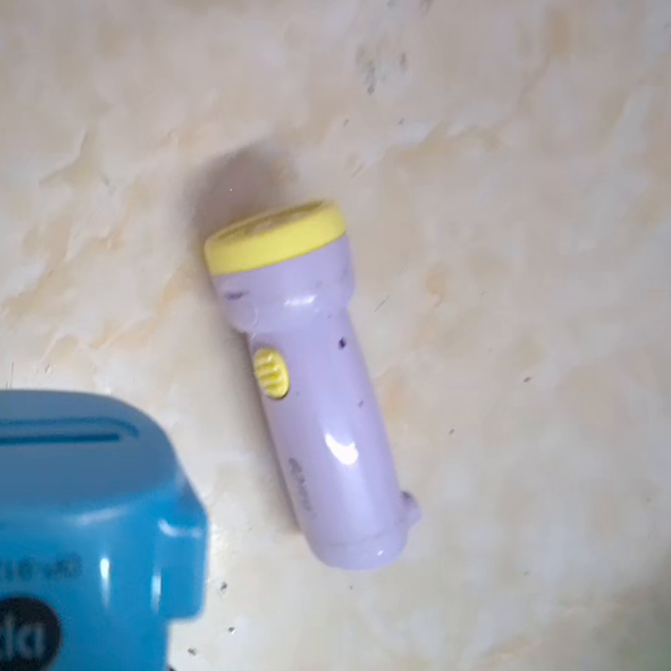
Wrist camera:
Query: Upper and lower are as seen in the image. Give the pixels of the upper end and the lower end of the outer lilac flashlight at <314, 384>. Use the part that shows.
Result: <269, 213> and <364, 569>
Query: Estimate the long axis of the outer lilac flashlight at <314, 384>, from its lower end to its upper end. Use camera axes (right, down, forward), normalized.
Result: x=-0.23, y=-0.92, z=-0.31
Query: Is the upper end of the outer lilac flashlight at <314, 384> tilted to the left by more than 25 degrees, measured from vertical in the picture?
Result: No
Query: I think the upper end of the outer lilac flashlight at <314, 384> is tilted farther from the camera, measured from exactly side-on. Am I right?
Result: No
